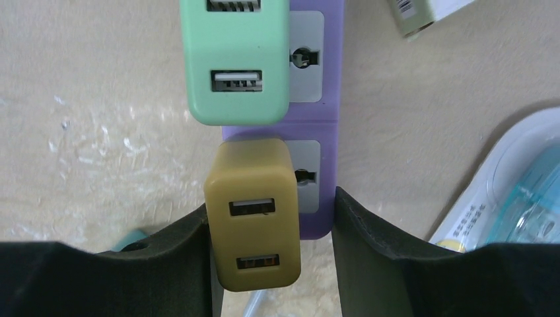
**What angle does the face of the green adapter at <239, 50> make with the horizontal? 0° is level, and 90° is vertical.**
5 degrees.

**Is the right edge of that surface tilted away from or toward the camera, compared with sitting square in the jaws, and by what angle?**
Away by 6 degrees.

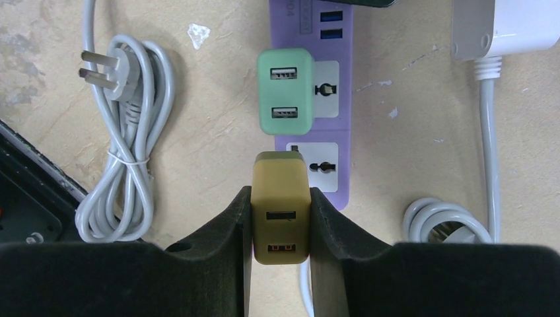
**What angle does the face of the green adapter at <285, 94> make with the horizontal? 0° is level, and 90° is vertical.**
8 degrees.

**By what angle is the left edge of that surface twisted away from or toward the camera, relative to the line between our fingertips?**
Away by 2 degrees.

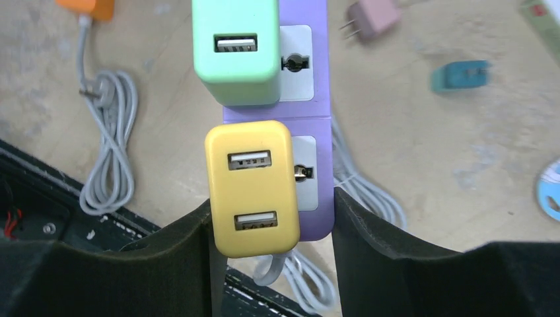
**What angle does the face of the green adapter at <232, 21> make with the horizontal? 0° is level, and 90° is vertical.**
10 degrees.

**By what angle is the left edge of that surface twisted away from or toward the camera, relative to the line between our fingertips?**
Toward by 6 degrees.

